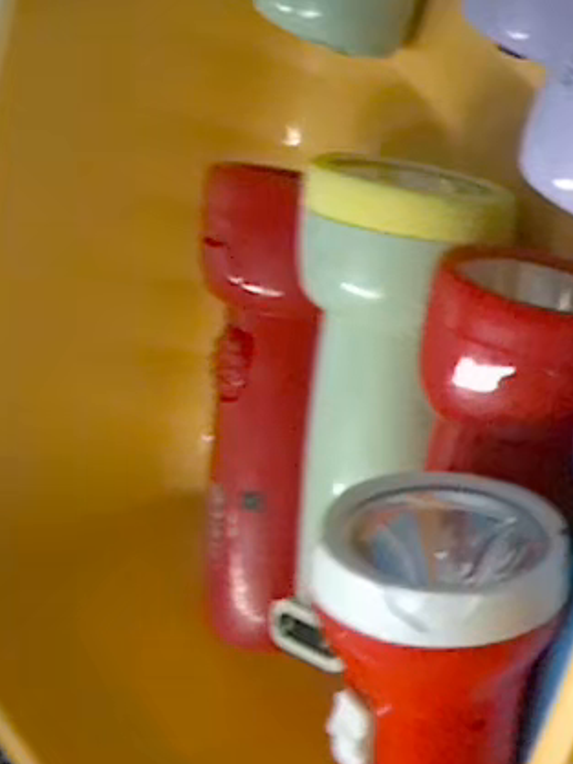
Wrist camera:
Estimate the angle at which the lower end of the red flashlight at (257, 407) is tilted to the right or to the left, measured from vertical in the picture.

1 deg left.

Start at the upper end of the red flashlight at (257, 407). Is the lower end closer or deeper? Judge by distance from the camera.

Deeper.

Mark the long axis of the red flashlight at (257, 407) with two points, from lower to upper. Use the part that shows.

(254, 646) and (260, 165)

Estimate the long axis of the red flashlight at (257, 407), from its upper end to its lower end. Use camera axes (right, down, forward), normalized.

(-0.03, 0.97, 0.23)

